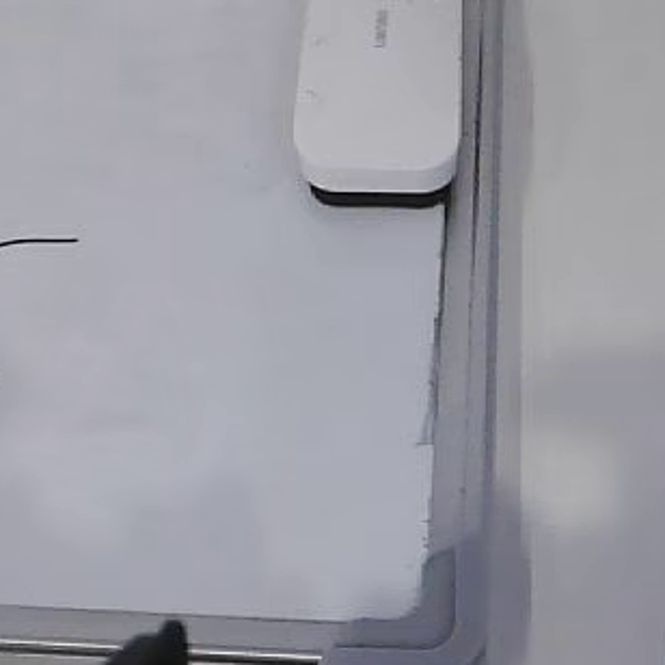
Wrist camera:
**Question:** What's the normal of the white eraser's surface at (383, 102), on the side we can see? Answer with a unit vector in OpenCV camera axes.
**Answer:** x=-0.10, y=-0.61, z=-0.79

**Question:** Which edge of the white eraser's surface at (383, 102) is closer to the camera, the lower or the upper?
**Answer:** the lower edge

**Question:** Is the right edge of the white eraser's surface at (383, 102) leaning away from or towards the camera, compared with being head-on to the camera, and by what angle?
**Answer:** 5 degrees towards the camera

